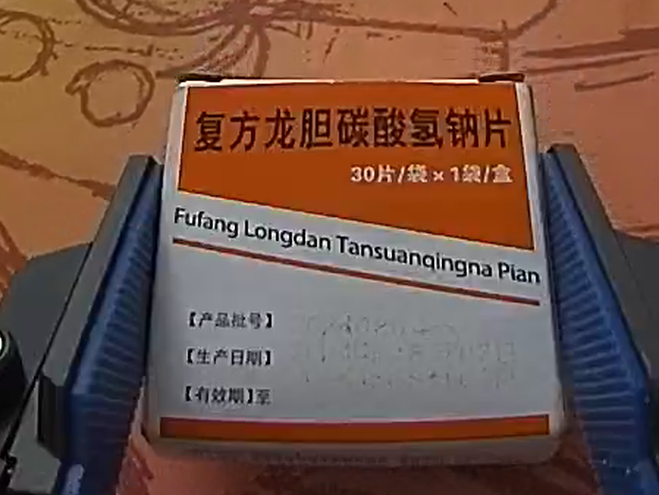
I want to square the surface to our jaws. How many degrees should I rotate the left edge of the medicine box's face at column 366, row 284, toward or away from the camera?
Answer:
turn it 1° toward the camera
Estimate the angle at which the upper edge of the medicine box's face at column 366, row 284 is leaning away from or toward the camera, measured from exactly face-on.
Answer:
16° away
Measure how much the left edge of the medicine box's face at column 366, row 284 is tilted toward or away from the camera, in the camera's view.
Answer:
1° away
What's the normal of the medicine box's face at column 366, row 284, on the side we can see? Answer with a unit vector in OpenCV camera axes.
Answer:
(-0.05, -0.31, -0.95)
